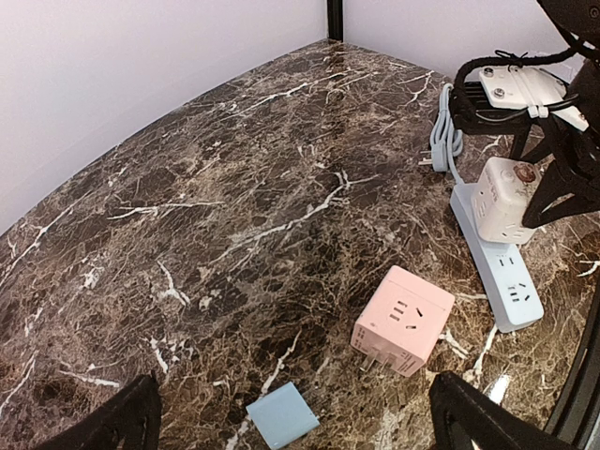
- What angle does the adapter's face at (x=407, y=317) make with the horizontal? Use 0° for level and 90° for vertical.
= 0°
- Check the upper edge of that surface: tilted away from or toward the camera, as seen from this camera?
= away from the camera
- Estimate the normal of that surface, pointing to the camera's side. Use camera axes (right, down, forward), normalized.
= (-0.08, -0.62, -0.78)
